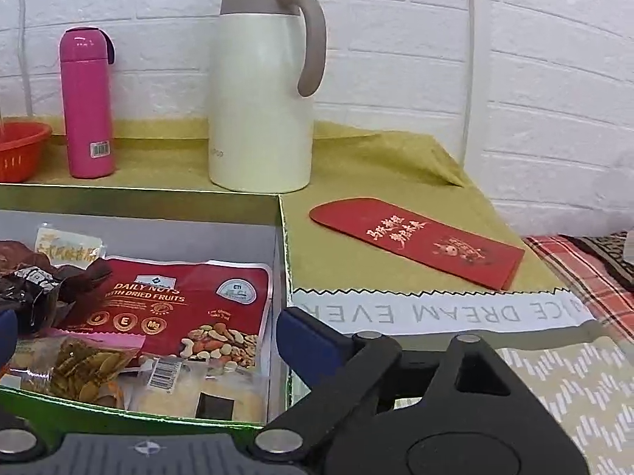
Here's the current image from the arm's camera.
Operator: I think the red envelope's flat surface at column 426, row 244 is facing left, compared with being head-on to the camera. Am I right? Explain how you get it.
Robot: Normal (right, down, forward): (0.08, -0.90, -0.42)
Result: nope
